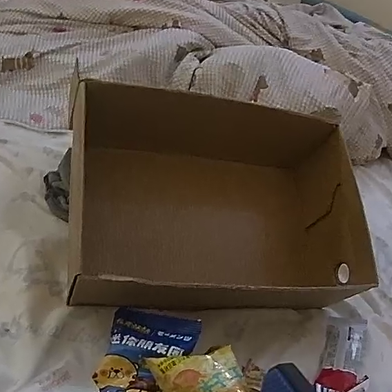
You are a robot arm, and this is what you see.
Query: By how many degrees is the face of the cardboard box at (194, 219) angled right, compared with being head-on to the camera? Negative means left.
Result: 22
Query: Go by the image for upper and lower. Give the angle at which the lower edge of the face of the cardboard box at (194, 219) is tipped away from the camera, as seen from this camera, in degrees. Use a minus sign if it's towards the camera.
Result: -27
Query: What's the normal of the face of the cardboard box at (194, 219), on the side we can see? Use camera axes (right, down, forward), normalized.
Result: [0.34, -0.48, -0.81]
